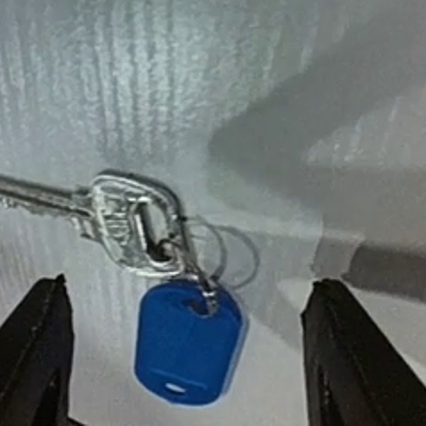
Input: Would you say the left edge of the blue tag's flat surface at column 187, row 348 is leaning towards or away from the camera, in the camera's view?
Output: away
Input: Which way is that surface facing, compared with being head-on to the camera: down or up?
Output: down
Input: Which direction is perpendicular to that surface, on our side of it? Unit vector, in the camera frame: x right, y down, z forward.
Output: x=-0.34, y=0.62, z=-0.71
